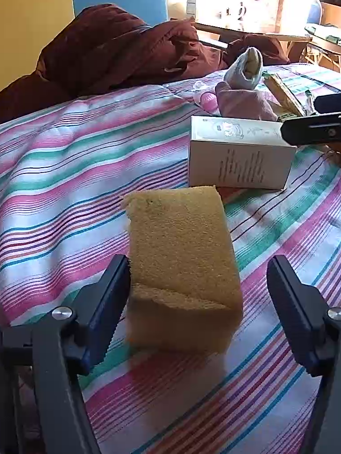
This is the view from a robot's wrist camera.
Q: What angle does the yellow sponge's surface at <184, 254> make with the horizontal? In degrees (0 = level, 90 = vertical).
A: 11°
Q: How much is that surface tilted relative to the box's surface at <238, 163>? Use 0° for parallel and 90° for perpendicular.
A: 76°
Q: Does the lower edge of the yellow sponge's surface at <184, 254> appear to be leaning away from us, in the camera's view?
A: no
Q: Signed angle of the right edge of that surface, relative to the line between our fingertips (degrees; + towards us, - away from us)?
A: -5
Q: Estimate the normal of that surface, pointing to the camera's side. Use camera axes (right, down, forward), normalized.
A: [0.01, -0.50, -0.86]
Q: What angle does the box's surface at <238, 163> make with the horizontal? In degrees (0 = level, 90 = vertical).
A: 87°
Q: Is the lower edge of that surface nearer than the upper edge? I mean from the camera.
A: no
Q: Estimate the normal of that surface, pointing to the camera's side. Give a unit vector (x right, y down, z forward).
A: [-0.07, 0.71, -0.70]
